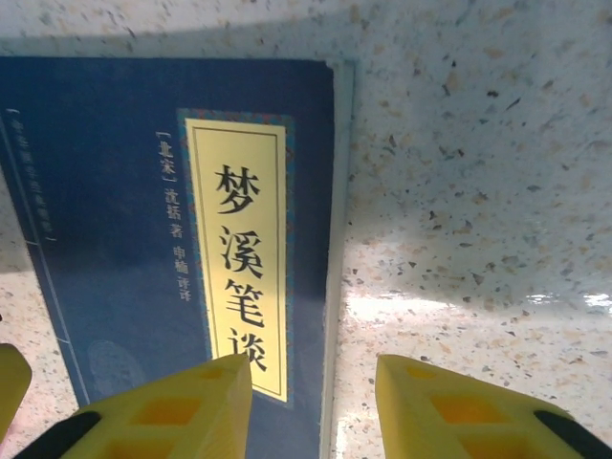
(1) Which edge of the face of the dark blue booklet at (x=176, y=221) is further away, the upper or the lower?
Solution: lower
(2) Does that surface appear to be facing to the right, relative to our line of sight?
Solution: no
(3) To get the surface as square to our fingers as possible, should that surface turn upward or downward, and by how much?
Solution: turn it 1 deg down
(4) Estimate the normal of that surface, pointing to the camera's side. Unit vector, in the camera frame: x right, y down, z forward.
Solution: [-0.34, 0.40, -0.85]
